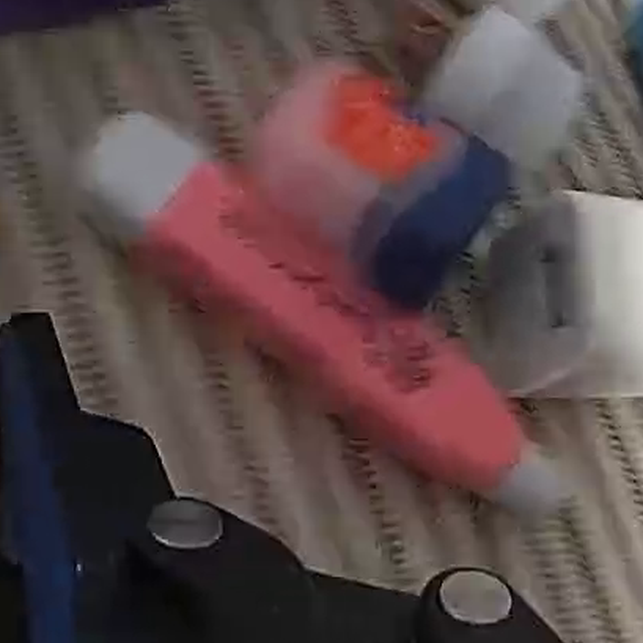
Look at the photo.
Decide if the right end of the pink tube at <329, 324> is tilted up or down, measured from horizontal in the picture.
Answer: down
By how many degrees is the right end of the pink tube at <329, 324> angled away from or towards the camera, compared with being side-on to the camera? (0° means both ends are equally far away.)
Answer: 11° away
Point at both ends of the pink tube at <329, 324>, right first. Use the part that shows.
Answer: <559, 506> and <91, 143>
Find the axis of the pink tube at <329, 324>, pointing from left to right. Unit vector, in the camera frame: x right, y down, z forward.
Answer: [0.78, 0.60, 0.16]
